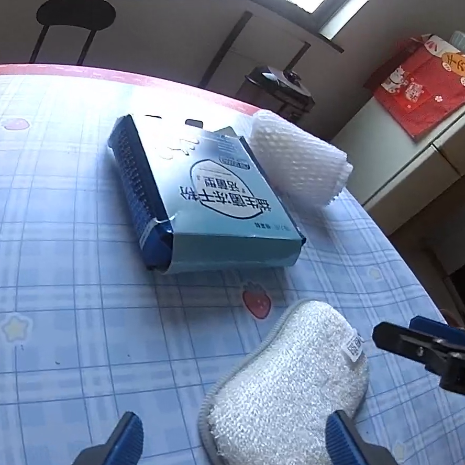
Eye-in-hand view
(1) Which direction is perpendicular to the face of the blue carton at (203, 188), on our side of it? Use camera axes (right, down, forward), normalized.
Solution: [0.52, -0.62, -0.58]
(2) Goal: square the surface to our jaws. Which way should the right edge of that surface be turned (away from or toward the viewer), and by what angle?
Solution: turn it 31 deg toward the viewer
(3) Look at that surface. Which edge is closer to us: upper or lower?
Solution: the lower edge
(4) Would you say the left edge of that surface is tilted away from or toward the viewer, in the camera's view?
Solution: toward the viewer
